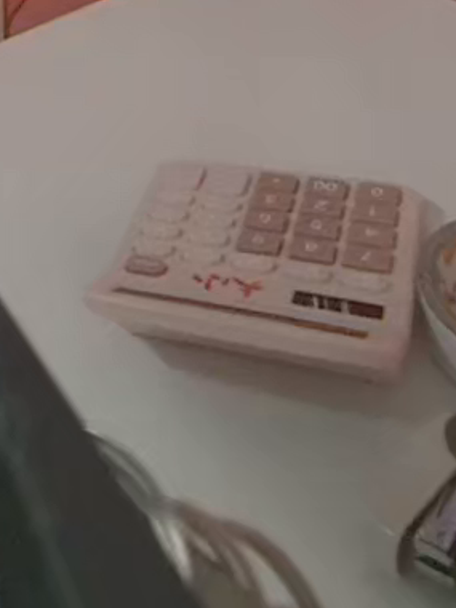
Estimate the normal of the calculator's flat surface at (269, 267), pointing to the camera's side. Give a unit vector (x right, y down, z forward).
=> x=-0.06, y=-0.82, z=-0.57
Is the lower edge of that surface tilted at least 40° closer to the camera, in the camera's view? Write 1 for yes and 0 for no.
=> 1
